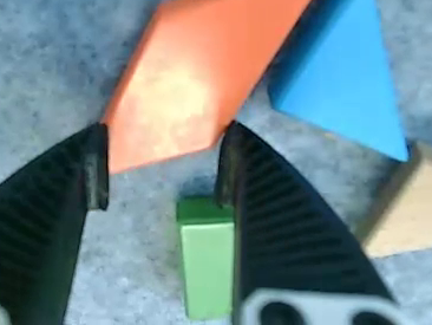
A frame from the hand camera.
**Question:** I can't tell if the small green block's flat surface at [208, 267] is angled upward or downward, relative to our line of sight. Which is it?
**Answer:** downward

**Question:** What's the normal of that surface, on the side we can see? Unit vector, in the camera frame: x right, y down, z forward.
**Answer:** x=0.05, y=0.60, z=-0.80

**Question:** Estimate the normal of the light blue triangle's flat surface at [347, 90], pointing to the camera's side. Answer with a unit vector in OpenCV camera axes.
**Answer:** x=0.04, y=0.64, z=-0.76

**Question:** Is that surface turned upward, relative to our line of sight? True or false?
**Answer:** false

